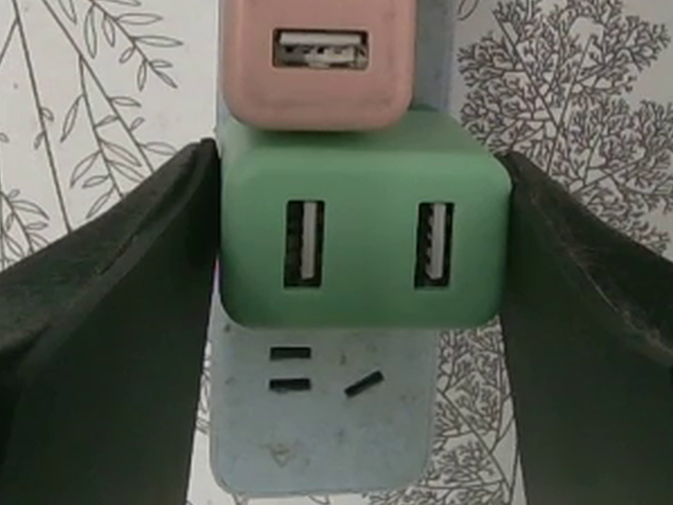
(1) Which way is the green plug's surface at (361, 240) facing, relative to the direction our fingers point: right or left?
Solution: right
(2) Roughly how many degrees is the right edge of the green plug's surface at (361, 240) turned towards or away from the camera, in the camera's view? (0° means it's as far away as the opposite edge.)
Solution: 8° away
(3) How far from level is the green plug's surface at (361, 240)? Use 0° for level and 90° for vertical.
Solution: 2°
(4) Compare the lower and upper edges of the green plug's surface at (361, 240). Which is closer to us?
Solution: upper
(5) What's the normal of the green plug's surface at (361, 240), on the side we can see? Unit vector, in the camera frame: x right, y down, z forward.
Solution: [0.11, 0.32, -0.94]
